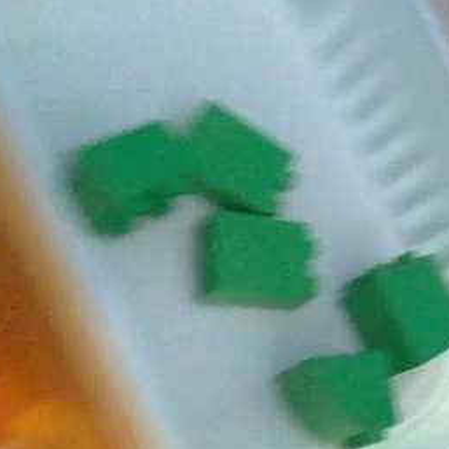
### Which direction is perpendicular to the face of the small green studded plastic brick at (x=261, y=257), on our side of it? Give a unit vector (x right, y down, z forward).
x=0.37, y=-0.34, z=-0.86

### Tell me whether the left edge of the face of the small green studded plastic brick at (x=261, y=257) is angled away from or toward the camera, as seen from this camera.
Toward

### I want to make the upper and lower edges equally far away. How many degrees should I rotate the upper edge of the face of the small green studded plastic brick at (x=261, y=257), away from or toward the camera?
Turn it 20 deg toward the camera

